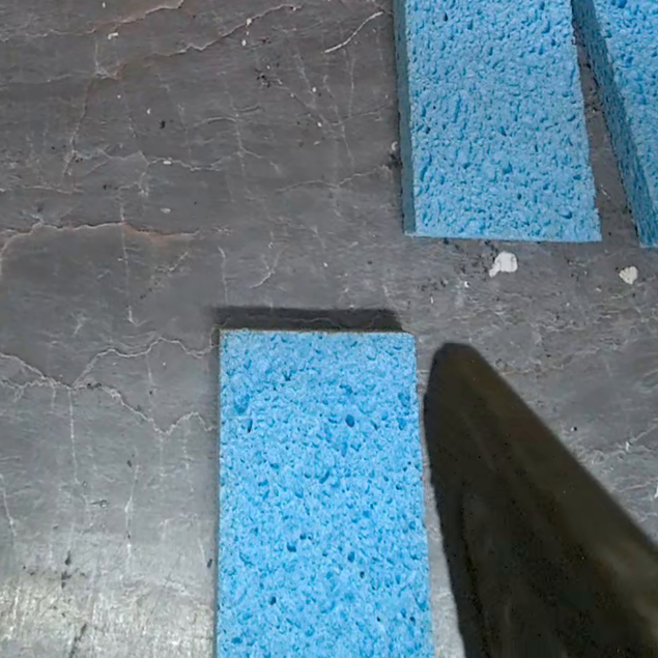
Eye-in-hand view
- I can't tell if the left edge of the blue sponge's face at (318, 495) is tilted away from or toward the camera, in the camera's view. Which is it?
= Toward the camera
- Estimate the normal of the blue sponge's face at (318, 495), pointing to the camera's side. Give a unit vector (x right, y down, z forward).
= [0.19, 0.06, -0.98]
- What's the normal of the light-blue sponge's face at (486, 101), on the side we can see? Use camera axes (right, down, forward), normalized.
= [0.20, 0.07, -0.98]
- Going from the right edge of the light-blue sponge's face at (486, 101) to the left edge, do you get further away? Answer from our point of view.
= Nope
